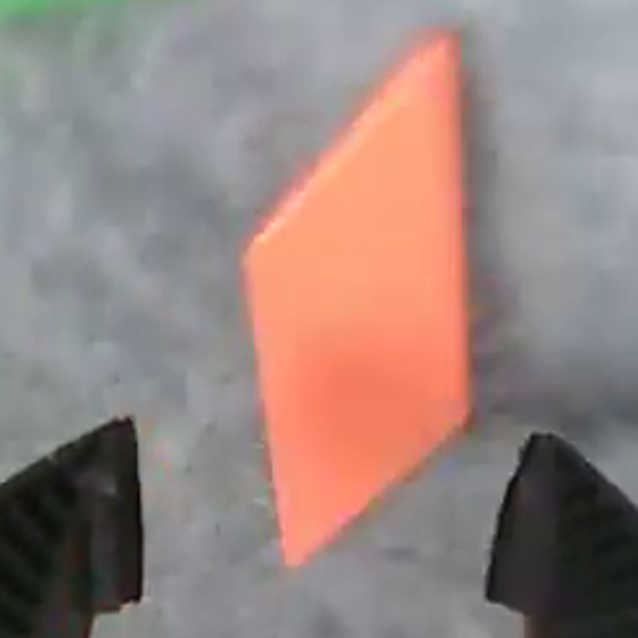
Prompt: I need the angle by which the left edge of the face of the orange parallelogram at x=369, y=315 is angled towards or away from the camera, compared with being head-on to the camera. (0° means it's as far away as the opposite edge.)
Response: 5 degrees towards

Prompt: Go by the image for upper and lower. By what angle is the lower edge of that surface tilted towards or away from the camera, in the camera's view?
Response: 29 degrees away

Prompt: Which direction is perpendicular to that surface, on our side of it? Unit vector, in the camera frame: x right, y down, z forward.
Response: (0.04, 0.48, -0.88)

